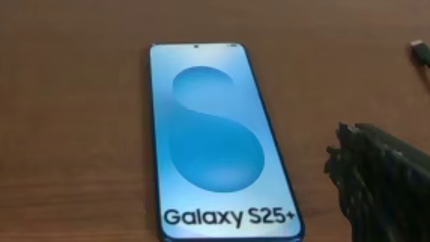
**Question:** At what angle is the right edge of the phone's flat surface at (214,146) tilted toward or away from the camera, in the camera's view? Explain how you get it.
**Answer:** Normal (right, down, forward): x=0.08, y=-0.68, z=-0.73
Result: Away from the camera by 6 degrees.

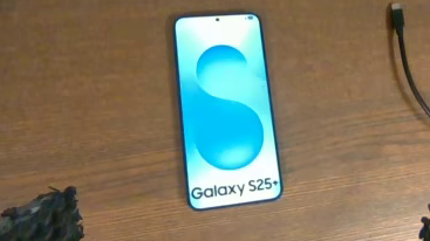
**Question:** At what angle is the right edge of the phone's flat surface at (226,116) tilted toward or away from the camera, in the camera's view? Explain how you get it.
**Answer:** Normal (right, down, forward): x=0.05, y=-0.12, z=-0.99
Result: Away from the camera by 5 degrees.

